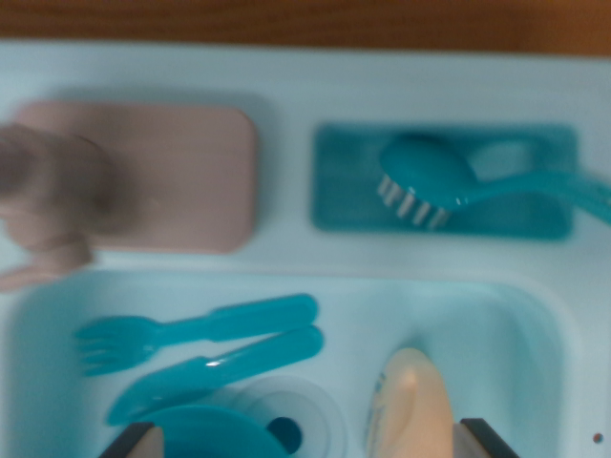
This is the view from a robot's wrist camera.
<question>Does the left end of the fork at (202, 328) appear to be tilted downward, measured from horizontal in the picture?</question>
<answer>yes</answer>
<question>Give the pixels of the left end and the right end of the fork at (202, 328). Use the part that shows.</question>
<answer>(76, 352) and (317, 307)</answer>
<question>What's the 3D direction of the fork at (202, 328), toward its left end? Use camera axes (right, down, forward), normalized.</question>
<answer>(-0.98, 0.19, 0.03)</answer>
